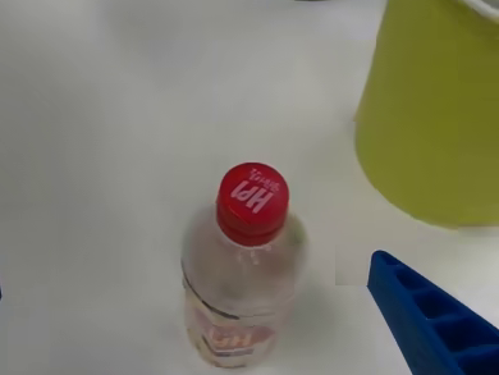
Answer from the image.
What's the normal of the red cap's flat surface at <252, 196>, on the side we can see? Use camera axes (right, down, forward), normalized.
x=0.07, y=-0.45, z=-0.89
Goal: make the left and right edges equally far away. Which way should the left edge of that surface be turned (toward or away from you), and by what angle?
turn it 5° away from me
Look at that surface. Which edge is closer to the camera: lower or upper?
lower
